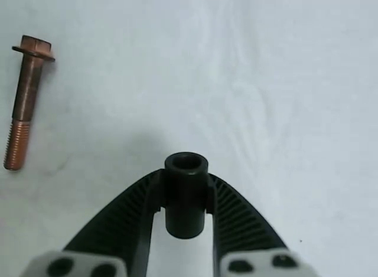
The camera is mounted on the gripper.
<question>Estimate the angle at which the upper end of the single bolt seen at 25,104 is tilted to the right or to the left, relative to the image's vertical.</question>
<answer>To the right by 11°.</answer>
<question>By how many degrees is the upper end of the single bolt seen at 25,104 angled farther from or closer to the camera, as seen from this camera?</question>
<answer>Closer to the camera by 10°.</answer>
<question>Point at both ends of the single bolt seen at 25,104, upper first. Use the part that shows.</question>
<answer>38,38 and 12,170</answer>
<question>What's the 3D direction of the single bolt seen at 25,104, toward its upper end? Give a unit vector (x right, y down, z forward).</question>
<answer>[0.28, -0.95, -0.15]</answer>
